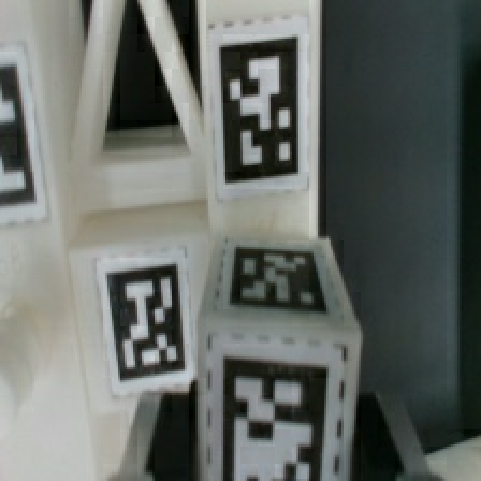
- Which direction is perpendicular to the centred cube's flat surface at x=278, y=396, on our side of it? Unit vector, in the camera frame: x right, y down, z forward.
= x=-0.01, y=0.24, z=-0.97
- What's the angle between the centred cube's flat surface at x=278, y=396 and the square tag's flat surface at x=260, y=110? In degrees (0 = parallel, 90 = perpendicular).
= 5°
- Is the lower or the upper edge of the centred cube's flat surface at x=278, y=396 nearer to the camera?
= Upper
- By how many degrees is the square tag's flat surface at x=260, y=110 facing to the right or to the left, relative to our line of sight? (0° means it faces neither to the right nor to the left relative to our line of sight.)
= 5° right
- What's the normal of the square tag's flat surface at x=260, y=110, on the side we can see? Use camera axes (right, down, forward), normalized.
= x=0.02, y=0.32, z=-0.95
